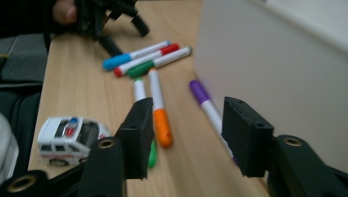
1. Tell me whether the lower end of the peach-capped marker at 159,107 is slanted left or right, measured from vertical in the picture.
right
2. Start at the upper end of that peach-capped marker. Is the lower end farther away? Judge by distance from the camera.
nope
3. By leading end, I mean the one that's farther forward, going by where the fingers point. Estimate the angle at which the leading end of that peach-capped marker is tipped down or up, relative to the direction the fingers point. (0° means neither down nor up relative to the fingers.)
29 degrees up
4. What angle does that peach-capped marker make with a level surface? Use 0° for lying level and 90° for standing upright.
0 degrees
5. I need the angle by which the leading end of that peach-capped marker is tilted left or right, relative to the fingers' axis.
12 degrees left
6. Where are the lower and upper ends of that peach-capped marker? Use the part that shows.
166,147 and 152,68
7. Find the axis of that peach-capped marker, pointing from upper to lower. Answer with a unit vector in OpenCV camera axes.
(0.18, 0.72, -0.67)
